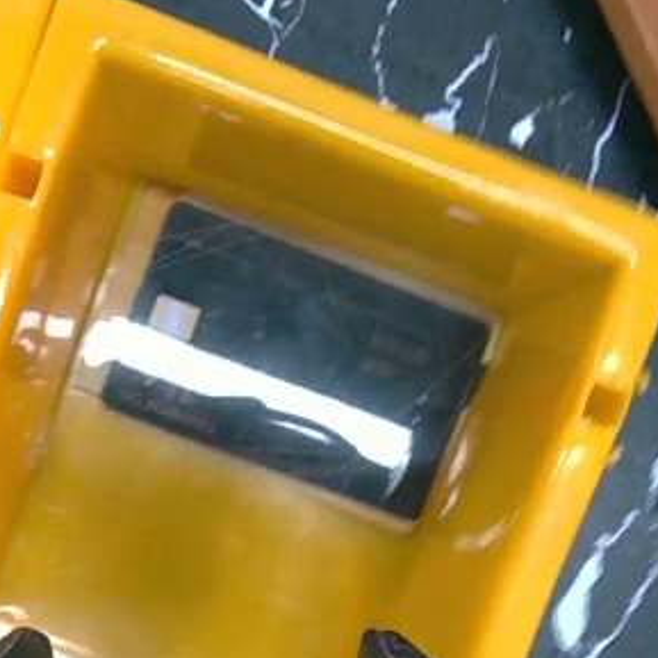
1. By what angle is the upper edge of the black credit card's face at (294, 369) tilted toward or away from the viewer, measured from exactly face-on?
2 deg away
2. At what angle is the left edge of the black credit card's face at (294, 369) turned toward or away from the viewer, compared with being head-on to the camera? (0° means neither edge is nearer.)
4 deg toward
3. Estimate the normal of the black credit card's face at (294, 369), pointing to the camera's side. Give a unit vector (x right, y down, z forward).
[0.10, -0.08, -0.99]
